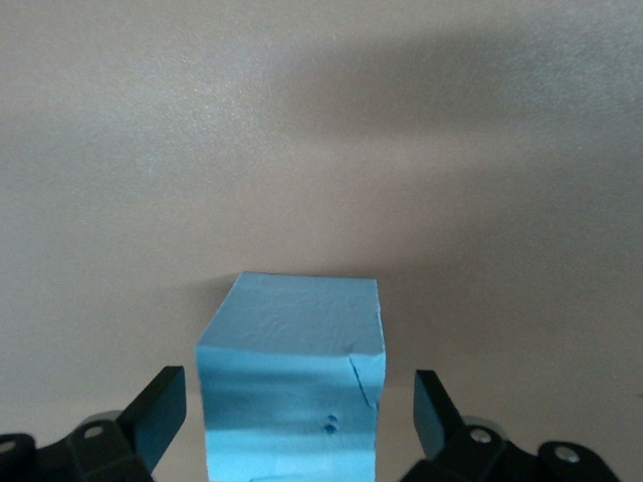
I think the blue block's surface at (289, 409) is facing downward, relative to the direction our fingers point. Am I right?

Yes

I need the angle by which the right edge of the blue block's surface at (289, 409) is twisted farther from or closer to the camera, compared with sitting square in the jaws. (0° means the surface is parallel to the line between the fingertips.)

Closer by 4°

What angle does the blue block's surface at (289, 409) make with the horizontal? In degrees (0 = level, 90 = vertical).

2°

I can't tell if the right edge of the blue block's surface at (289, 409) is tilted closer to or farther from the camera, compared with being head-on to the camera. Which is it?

Closer

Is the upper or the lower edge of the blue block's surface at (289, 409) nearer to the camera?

Upper

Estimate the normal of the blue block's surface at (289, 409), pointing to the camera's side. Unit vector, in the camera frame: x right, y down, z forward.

[-0.08, 0.30, -0.95]

